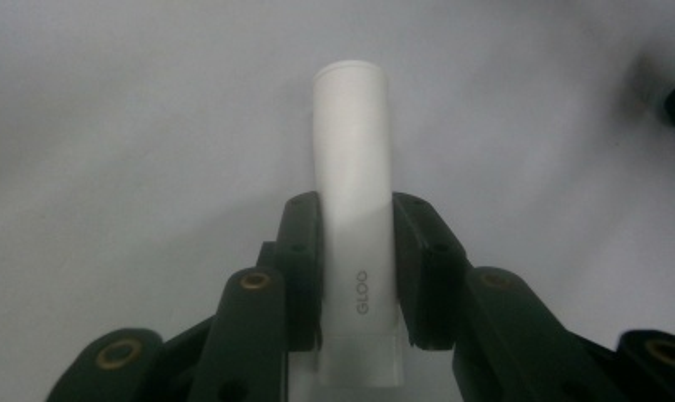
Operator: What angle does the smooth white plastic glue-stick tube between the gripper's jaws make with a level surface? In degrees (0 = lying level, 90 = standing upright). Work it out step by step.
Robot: Ends: lower [362, 387]; upper [350, 60]
Axis, upper to lower (right, down, forward): [0.03, 0.98, -0.18]
Up: [0.26, -0.31, -0.92]
Result: 8°.
